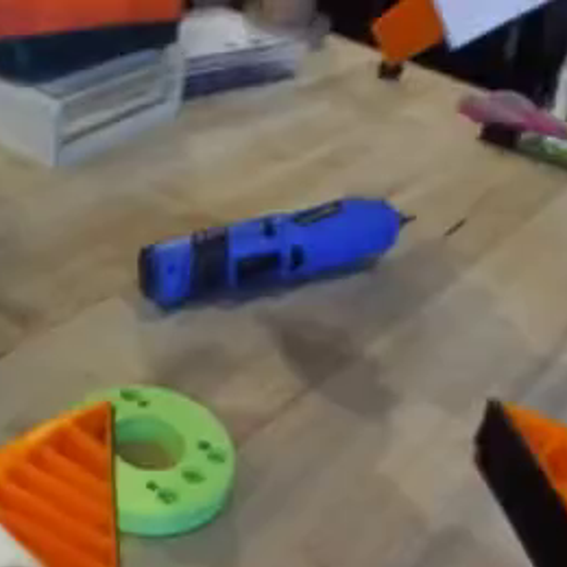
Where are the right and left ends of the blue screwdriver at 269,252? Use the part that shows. 409,222 and 139,281
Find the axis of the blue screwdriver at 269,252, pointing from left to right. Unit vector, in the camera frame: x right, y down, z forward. x=0.80, y=-0.18, z=0.57
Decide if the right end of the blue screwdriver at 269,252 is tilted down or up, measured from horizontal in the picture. Up
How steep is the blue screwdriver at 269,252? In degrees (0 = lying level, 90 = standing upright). 3°
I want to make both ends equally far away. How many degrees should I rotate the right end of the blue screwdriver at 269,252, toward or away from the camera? Turn it toward the camera by 36°
